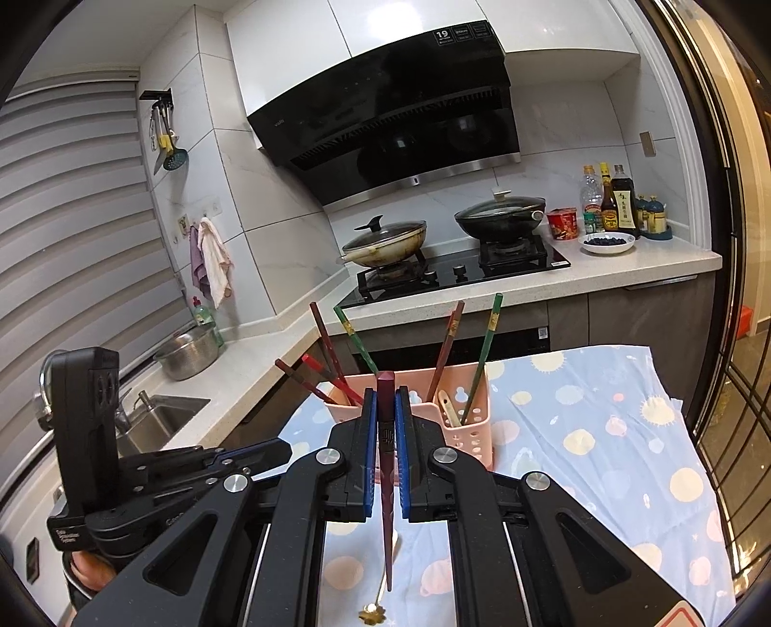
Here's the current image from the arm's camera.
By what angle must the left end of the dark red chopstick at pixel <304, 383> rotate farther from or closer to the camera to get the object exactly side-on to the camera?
Turn it farther from the camera by 22°
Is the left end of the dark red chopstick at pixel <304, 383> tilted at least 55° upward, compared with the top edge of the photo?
No
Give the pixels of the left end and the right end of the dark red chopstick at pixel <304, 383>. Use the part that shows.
<275, 360> and <335, 405>
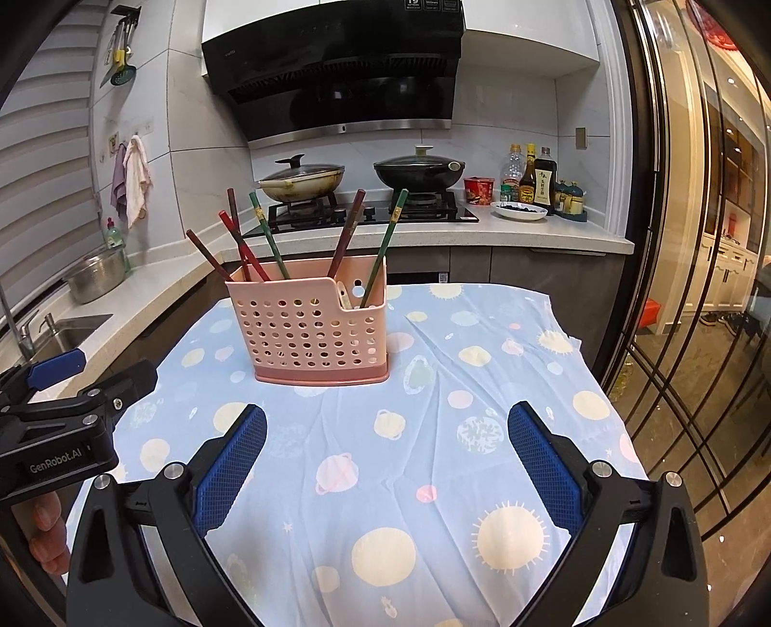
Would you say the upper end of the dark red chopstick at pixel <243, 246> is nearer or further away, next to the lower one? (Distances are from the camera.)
Nearer
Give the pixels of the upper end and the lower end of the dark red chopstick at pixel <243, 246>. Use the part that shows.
<220, 211> and <268, 282>
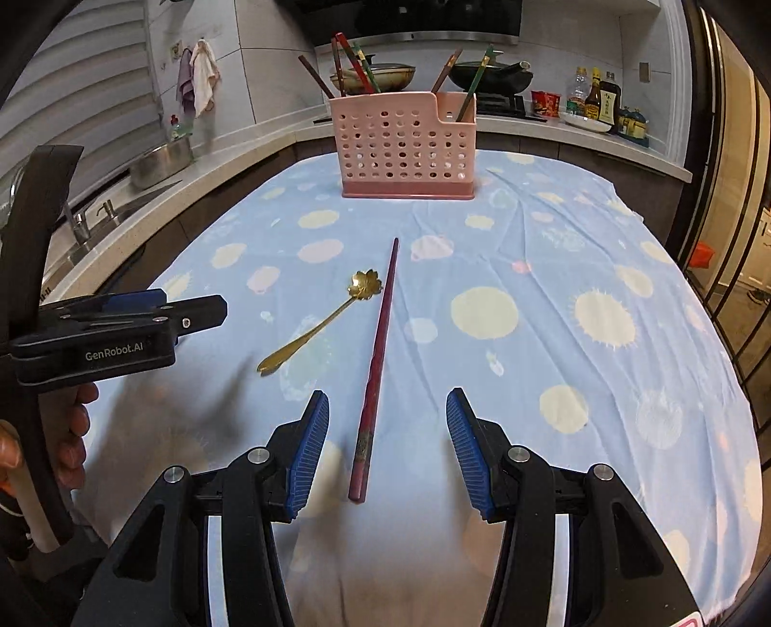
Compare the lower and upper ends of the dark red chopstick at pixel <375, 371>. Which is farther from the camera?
The upper end
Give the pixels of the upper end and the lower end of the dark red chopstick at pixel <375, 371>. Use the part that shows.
<397, 238> and <355, 502>
